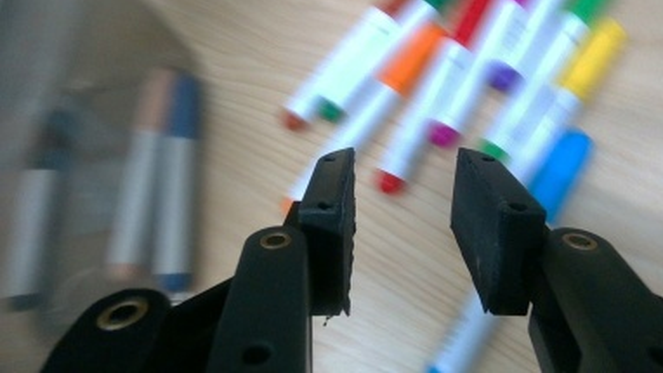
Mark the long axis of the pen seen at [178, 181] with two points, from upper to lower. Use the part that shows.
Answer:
[186, 74] and [169, 292]
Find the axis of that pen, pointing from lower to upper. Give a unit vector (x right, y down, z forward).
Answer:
x=-0.05, y=-0.97, z=0.25
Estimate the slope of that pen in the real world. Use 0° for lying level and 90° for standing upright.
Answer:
1°
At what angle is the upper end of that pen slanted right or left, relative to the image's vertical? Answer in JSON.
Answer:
{"direction": "right", "degrees": 5}
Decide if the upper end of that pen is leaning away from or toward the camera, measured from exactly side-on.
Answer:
away
